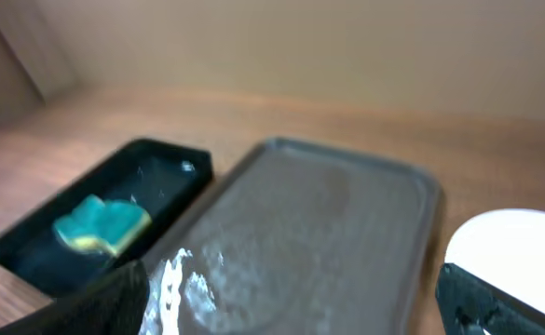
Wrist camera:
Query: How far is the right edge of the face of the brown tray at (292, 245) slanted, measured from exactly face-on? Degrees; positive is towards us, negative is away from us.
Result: 7
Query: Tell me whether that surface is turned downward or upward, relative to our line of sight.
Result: up
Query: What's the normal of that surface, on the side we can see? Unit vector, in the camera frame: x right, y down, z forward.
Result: (-0.14, -0.77, -0.62)
